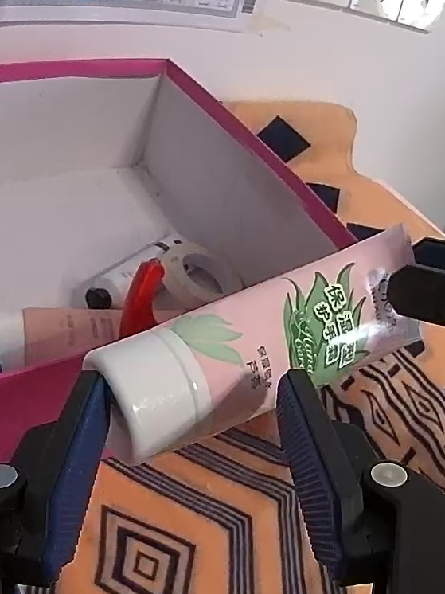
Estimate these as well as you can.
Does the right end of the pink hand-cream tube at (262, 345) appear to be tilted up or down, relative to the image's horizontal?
Up
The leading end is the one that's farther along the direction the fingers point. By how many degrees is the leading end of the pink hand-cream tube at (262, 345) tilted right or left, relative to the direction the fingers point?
53° right
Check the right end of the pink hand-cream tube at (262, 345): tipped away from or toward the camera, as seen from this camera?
Away
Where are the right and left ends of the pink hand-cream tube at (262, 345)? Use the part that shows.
(422, 261) and (97, 420)
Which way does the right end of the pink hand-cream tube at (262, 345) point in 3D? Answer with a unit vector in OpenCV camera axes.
[0.76, -0.29, 0.58]
